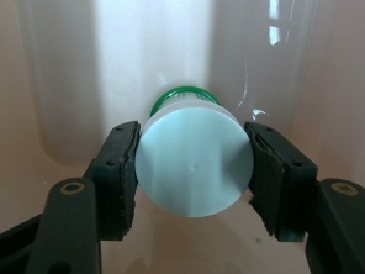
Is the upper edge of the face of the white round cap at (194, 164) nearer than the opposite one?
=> yes
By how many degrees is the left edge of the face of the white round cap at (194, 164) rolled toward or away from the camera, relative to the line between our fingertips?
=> toward by 1 degree
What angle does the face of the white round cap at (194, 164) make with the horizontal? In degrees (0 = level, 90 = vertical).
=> 7 degrees
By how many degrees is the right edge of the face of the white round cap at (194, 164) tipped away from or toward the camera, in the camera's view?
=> away by 7 degrees
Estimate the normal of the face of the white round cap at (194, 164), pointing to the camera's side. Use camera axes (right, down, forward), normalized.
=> [0.07, 0.30, -0.95]
